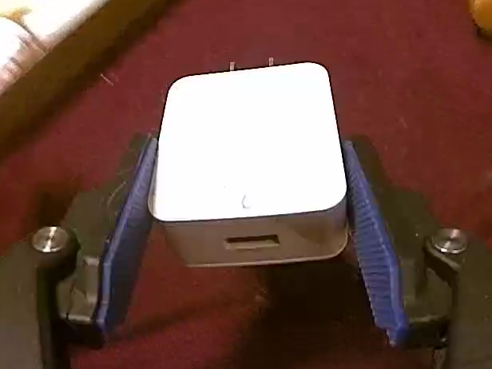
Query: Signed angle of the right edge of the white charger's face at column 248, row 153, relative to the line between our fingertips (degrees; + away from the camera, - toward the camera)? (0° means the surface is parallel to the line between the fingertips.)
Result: -9
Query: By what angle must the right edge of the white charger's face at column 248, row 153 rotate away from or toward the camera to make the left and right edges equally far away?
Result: turn it 10 degrees away from the camera
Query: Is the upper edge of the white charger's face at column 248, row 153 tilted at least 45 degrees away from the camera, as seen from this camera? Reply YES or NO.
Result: NO
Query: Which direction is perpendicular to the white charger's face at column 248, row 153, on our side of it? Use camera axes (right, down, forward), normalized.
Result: (-0.15, -0.50, -0.85)
